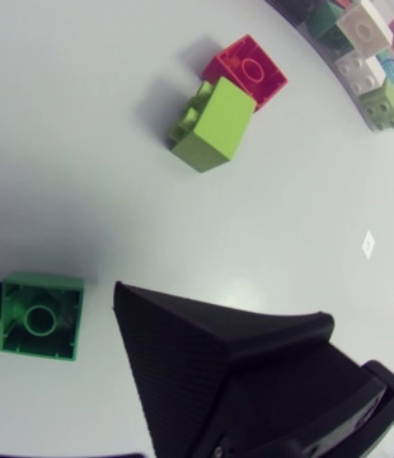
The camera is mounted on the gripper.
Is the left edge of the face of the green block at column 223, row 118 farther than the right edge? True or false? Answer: false
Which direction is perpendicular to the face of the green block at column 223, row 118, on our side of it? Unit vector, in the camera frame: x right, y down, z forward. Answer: (0.38, 0.04, -0.92)
